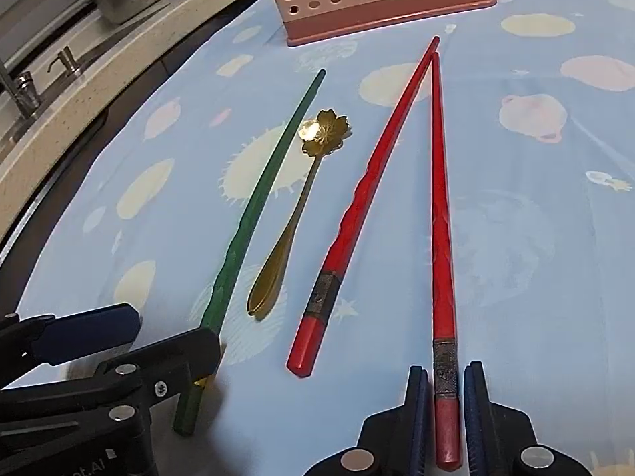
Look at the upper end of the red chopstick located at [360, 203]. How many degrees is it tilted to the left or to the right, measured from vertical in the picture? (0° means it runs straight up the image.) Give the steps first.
Ends: upper [437, 37]; lower [296, 375]
Result: right by 23°
